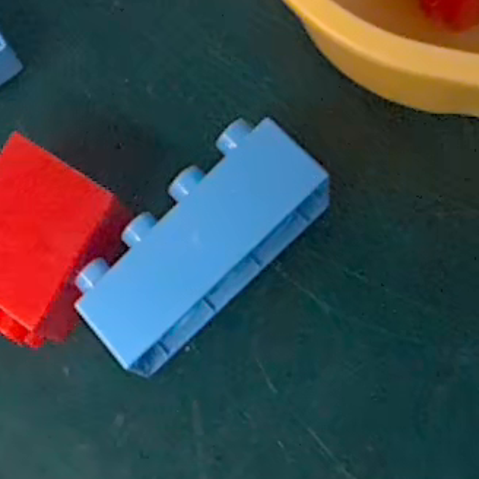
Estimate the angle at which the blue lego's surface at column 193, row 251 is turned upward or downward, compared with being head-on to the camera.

upward by 13°

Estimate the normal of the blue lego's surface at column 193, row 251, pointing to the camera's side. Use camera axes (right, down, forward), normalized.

x=-0.06, y=-0.24, z=-0.97

